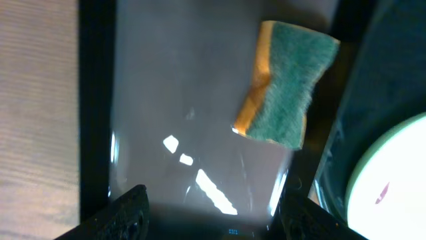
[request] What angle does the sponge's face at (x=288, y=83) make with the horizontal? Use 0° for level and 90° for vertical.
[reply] 3°
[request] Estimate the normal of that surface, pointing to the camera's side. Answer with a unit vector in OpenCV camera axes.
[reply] (-0.06, 0.29, -0.96)
